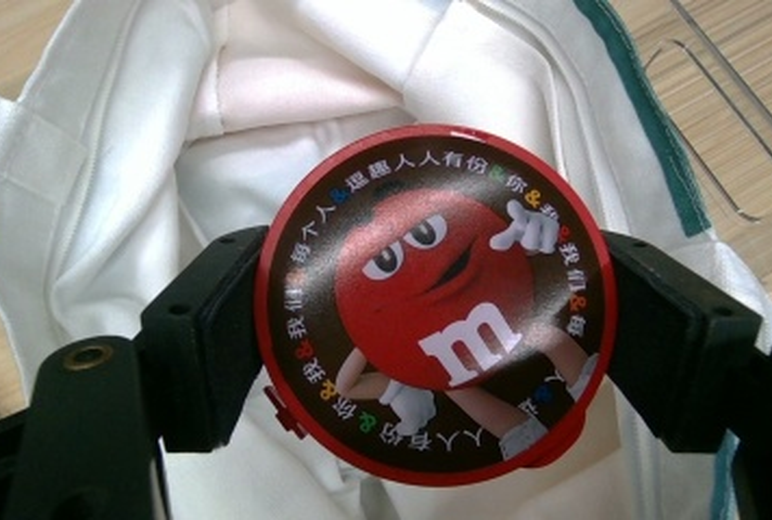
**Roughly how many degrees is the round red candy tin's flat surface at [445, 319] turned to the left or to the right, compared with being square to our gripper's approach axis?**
0°

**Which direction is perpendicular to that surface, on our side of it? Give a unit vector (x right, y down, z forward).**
(-0.02, -0.12, -0.99)

